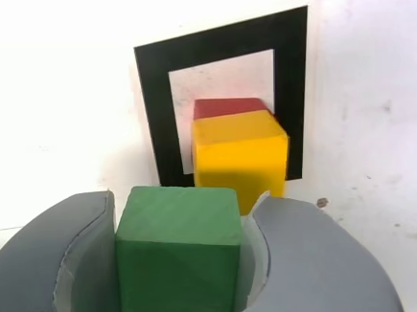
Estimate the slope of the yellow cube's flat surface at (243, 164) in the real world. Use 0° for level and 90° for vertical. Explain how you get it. Normal (right, down, forward): (0.11, 0.32, -0.94)
Up: (0.12, 0.39, -0.91)
Result: 4°
